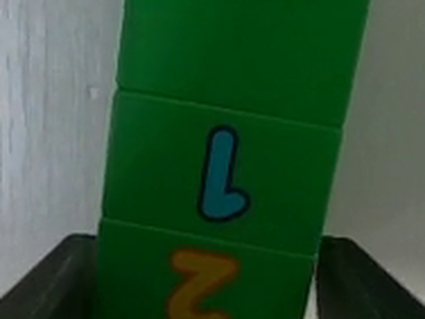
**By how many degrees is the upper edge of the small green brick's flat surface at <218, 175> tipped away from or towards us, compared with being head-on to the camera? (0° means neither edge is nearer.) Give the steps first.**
Normal (right, down, forward): (-0.07, 0.37, -0.93)
Result: 23° towards us

